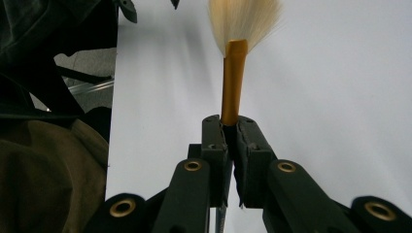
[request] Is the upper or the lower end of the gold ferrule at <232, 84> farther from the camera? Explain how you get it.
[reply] Ends: upper <235, 39>; lower <229, 125>
Axis, lower to upper (right, down, forward): [-0.01, -0.81, -0.58]
Result: the lower end
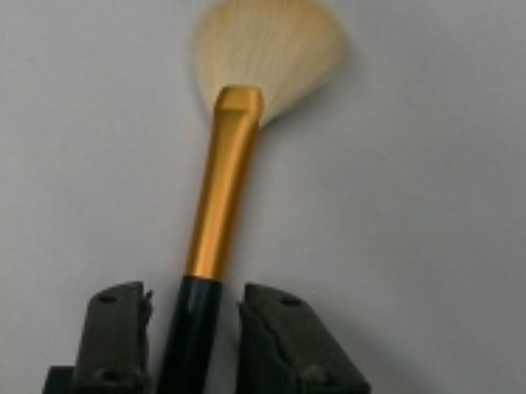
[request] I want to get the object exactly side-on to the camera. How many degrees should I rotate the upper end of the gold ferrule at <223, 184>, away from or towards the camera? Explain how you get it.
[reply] Ends: upper <243, 86>; lower <203, 277>
Axis, lower to upper (right, down, forward): [0.18, -0.95, 0.27]
Result: turn it towards the camera by 17°
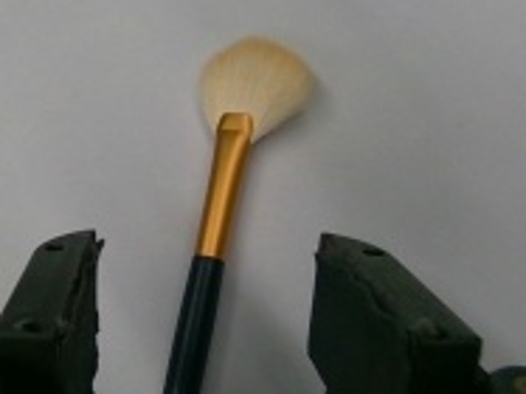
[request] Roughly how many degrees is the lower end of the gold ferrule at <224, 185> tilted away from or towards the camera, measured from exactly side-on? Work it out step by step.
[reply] Ends: lower <208, 256>; upper <239, 113>
Axis, upper to lower (right, down, forward): [-0.18, 0.93, -0.32]
Result: towards the camera by 19°
